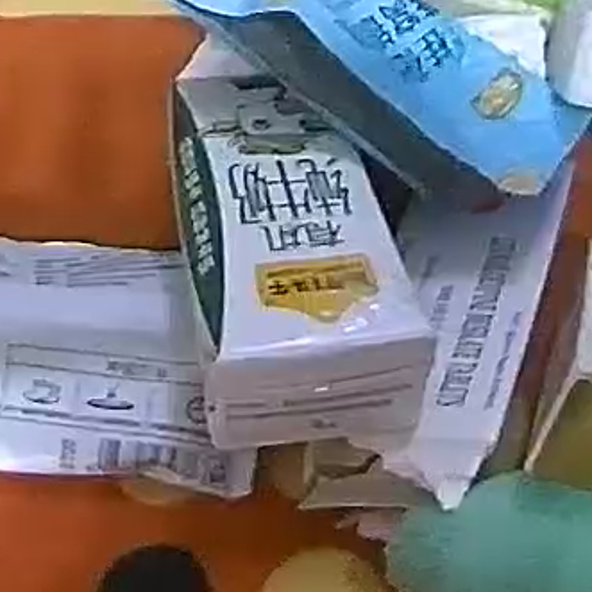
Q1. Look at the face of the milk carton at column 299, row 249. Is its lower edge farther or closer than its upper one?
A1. closer

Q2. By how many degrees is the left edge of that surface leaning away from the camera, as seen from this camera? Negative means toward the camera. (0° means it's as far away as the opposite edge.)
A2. -4

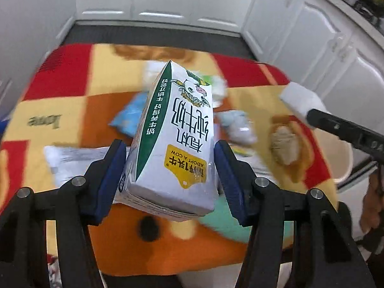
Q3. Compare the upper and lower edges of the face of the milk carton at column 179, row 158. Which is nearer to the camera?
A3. lower

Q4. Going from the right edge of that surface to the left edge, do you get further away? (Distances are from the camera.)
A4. no

